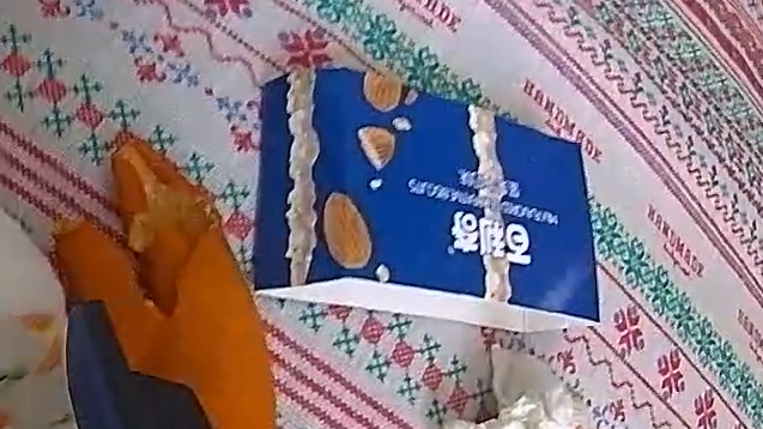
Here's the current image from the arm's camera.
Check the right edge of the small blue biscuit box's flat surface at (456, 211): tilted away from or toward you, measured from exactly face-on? Away.
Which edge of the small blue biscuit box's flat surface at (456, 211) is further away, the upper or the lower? Upper.
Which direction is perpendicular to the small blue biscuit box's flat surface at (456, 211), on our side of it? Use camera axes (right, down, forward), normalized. [0.52, -0.34, -0.78]
